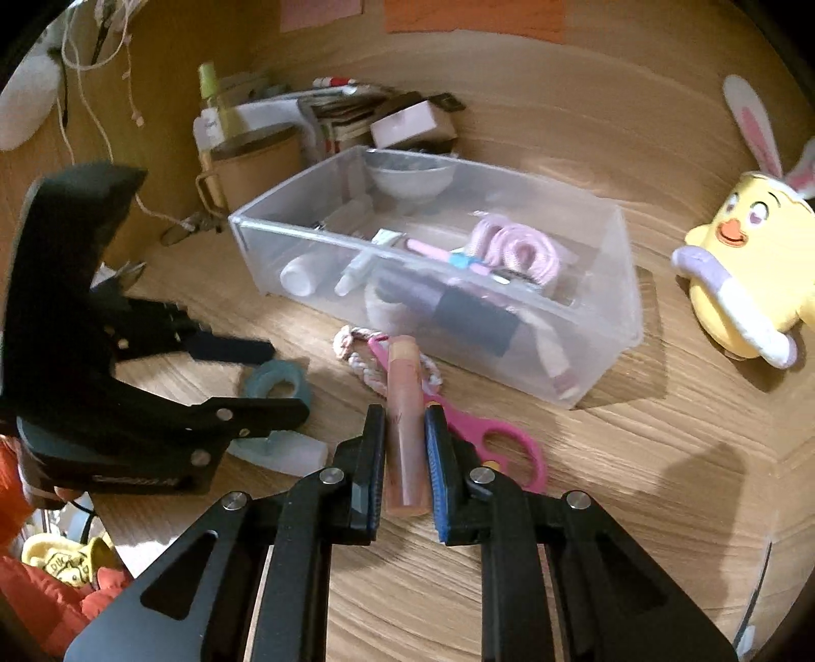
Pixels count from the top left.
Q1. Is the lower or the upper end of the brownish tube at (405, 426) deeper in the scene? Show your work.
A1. Ends: upper (405, 335); lower (405, 516)
Axis, lower to upper (right, down, forward): x=0.00, y=-0.66, z=0.75
Result: the upper end

